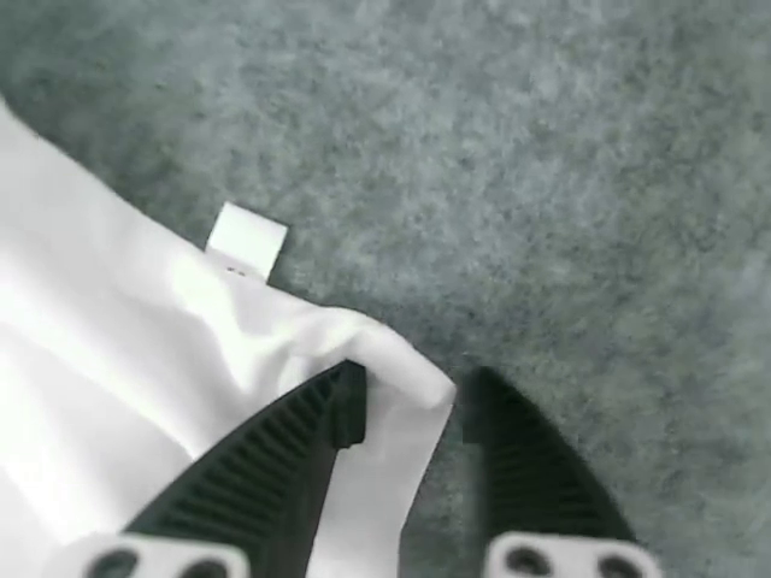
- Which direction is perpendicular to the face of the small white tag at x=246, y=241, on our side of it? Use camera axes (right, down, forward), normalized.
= (0.10, 0.10, -0.99)
